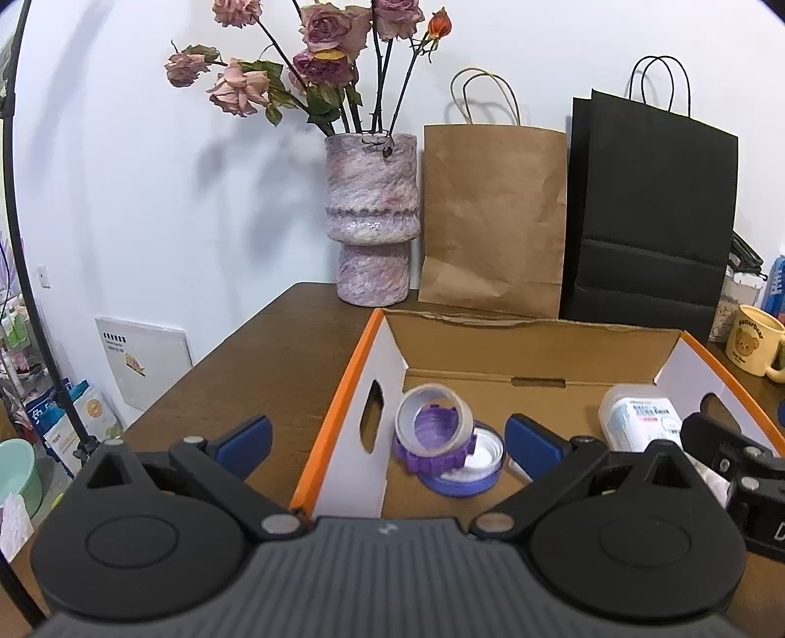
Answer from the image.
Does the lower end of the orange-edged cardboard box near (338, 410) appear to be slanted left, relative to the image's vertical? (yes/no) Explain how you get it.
Ends: lower (298, 512); upper (379, 309)
Result: Yes

